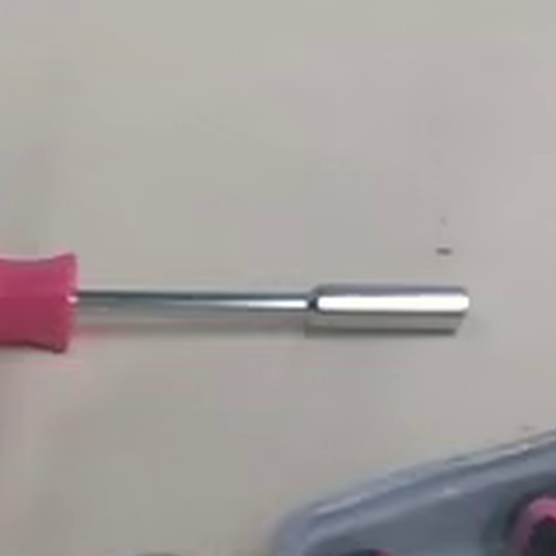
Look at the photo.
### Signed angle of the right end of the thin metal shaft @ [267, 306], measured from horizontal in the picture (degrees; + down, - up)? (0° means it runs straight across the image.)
1

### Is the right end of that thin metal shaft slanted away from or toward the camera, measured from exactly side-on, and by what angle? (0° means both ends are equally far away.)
1° toward.

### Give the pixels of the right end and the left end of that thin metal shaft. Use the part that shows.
[468, 309] and [78, 304]

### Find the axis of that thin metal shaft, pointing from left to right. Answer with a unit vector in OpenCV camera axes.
(1.00, 0.06, -0.02)

